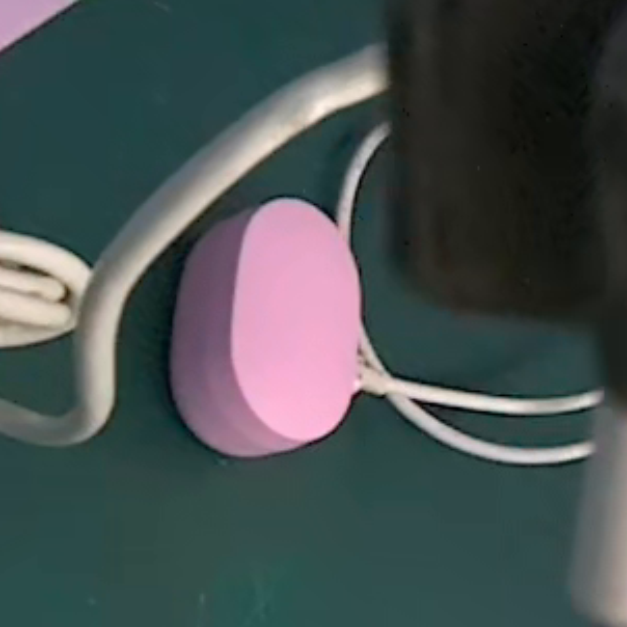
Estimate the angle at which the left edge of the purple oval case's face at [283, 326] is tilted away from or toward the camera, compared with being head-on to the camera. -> 44° toward the camera
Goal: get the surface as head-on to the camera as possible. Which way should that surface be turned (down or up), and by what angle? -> turn it 14° down
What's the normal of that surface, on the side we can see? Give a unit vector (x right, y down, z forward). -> x=0.69, y=-0.18, z=-0.70
